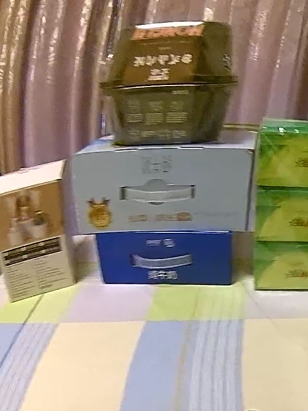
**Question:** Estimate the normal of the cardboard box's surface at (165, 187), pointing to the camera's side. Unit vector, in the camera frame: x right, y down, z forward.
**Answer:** [-0.25, 0.35, -0.90]

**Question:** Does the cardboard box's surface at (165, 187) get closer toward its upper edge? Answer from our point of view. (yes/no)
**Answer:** Yes

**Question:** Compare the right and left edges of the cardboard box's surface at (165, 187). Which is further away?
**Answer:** The left edge

